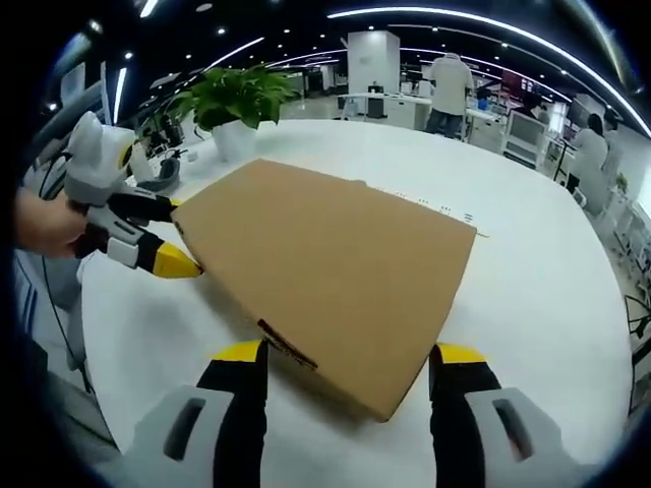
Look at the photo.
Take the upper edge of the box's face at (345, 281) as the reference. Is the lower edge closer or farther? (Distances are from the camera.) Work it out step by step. Normal (right, down, forward): (-0.12, -0.70, -0.70)
Result: Closer
